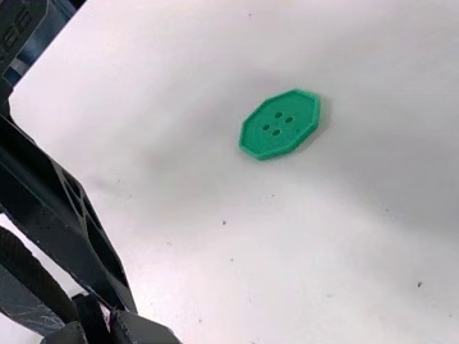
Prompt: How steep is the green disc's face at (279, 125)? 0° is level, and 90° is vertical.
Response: 1 degree

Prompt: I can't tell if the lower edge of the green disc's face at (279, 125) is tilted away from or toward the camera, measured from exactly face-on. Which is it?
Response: toward the camera

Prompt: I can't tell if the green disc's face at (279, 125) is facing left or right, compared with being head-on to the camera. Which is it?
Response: left

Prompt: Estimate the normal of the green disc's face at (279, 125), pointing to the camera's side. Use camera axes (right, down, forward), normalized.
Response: (-0.47, -0.59, -0.66)

